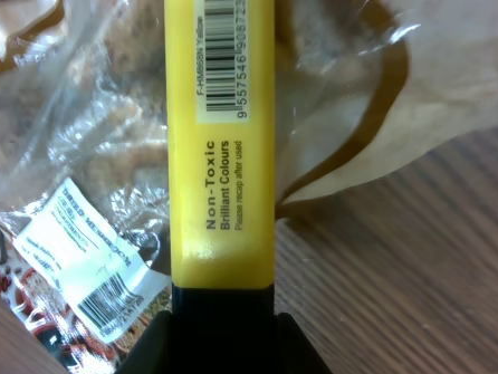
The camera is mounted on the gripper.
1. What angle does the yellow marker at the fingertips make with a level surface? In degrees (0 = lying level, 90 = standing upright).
11 degrees
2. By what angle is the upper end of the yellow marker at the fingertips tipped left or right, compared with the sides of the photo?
4 degrees left
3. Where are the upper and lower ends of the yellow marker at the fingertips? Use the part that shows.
(210, 0) and (229, 289)
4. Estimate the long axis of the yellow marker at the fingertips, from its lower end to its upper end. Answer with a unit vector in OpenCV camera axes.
[-0.06, -1.00, -0.05]
